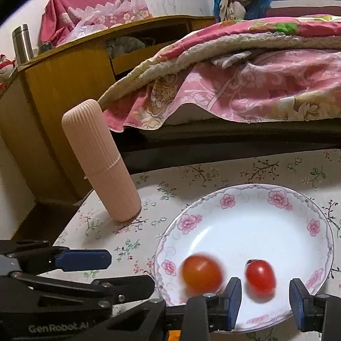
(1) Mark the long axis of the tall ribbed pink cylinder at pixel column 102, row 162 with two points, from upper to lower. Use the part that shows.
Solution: column 77, row 105 and column 132, row 217
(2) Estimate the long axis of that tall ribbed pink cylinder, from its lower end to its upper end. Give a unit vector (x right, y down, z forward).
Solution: x=-0.34, y=-0.82, z=-0.46
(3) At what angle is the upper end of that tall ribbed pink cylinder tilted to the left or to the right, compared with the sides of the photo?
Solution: 26 degrees left
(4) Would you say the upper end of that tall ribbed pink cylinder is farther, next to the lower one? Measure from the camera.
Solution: No
